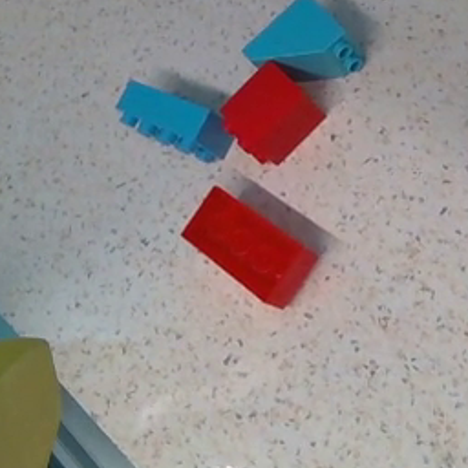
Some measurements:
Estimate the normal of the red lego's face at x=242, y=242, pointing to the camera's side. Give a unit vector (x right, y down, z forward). [-0.48, -0.22, -0.85]
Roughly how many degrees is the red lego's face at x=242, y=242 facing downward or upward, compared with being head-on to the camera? 14 degrees up.
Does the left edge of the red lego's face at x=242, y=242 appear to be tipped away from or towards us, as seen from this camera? Away.
